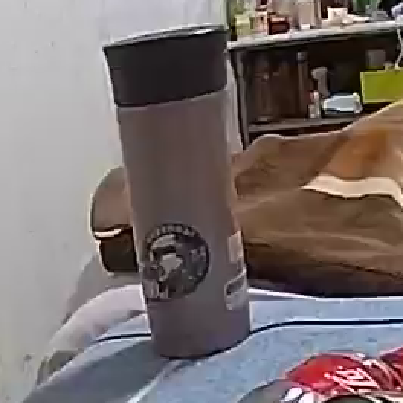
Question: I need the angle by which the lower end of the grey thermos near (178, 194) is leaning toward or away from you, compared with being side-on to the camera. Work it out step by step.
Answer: Ends: lower (198, 358); upper (165, 31)
Axis, upper to lower (right, down, forward): x=0.12, y=0.98, z=0.17
Result: Away by 10°.

